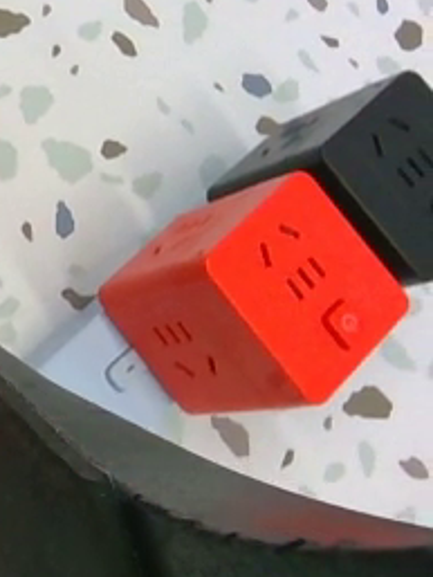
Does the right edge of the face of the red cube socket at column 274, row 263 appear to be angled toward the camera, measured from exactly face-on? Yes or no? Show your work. Normal (right, down, forward): (0.63, -0.20, -0.75)
Result: no
